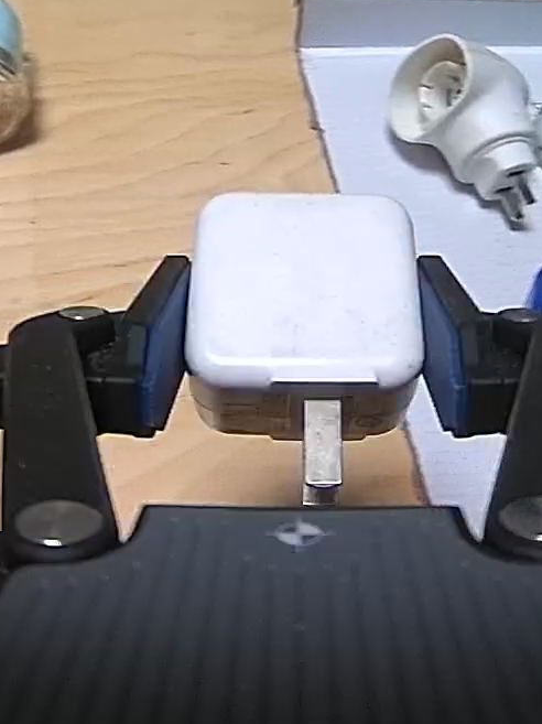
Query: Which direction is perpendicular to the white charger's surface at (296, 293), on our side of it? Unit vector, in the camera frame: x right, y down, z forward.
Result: x=-0.02, y=-0.48, z=-0.88
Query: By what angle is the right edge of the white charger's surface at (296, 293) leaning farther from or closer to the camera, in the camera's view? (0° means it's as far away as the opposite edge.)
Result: 0 deg
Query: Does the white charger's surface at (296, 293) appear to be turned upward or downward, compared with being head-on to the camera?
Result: up
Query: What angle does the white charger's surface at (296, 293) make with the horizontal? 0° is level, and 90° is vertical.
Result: 8 deg
